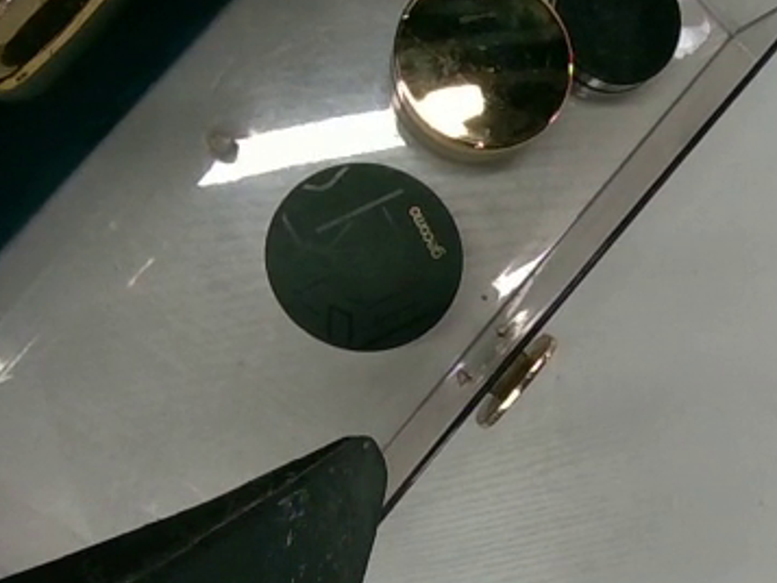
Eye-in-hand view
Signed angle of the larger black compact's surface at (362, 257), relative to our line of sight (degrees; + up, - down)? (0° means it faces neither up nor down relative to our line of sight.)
0
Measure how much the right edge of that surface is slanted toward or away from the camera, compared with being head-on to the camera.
1° toward the camera
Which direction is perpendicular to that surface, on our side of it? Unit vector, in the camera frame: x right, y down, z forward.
[0.01, 0.05, -1.00]
